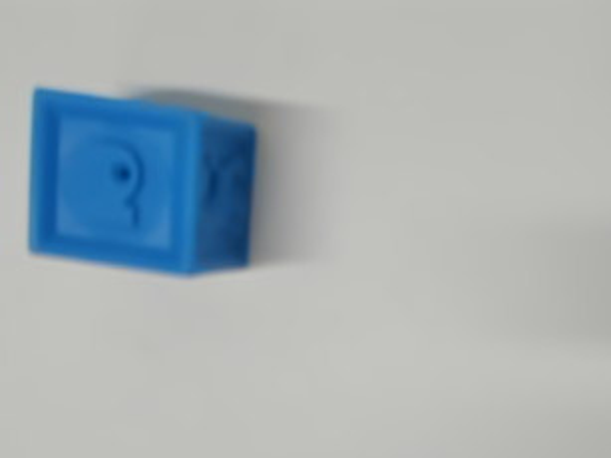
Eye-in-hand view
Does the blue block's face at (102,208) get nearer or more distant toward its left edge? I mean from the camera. More distant
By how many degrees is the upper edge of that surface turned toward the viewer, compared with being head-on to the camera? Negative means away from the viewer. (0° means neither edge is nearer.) -1
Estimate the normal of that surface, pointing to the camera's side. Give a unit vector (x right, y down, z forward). x=-0.37, y=-0.02, z=-0.93
